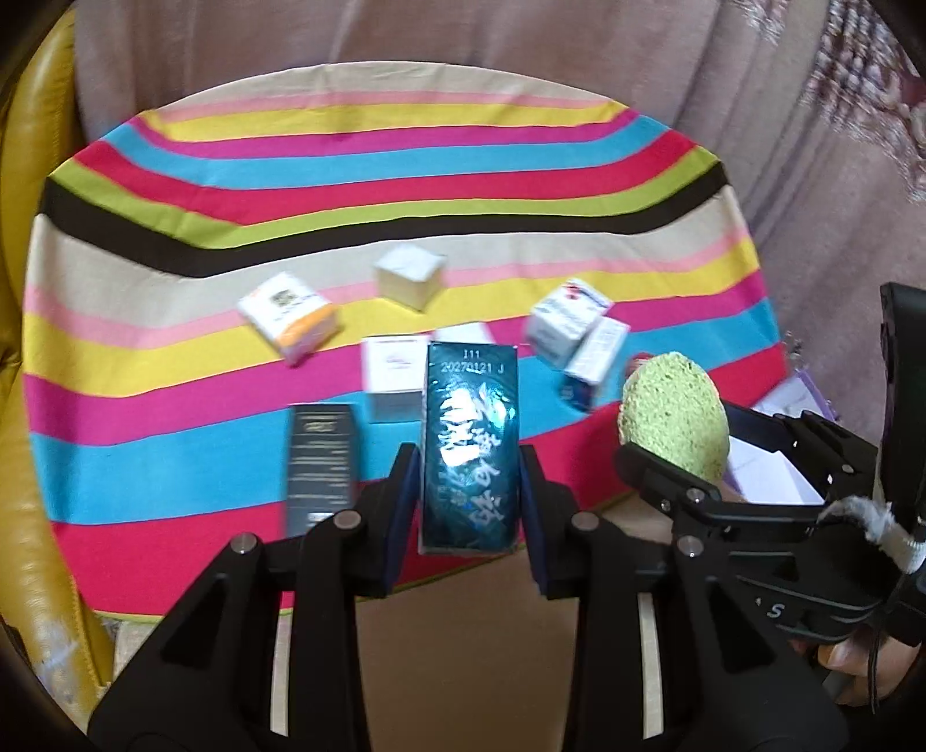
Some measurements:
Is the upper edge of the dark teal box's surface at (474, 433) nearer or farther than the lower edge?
farther

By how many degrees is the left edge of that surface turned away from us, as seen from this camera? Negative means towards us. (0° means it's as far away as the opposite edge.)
-6

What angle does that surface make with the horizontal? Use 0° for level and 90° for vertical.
17 degrees

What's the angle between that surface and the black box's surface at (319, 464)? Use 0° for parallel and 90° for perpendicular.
16 degrees

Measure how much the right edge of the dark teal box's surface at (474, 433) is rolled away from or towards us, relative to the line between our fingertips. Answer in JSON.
{"direction": "away", "degrees": 4}

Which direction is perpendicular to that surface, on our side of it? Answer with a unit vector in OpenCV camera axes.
x=0.07, y=-0.32, z=-0.95

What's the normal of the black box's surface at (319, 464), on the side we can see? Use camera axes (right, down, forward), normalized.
x=0.15, y=-0.55, z=-0.82

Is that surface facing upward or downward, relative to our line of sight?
up

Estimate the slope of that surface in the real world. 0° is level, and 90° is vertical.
1 degree

